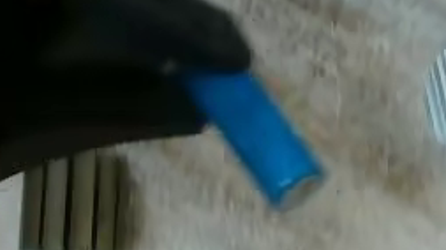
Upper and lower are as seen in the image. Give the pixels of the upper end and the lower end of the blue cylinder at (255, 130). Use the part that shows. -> (202, 63) and (308, 196)
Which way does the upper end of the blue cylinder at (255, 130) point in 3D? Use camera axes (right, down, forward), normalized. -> (-0.53, -0.69, 0.50)
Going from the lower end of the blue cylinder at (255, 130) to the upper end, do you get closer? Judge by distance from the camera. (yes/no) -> No.
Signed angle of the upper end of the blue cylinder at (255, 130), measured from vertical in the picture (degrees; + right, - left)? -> -39
